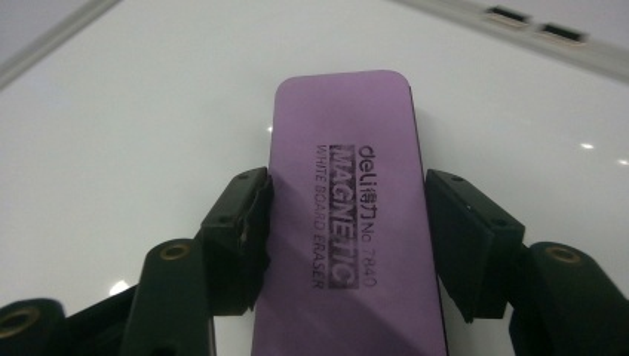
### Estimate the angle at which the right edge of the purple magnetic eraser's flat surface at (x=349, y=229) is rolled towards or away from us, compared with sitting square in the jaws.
Towards us by 8 degrees

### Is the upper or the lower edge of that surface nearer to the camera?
The lower edge

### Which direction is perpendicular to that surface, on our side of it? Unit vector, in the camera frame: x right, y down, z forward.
[-0.12, -0.39, -0.91]

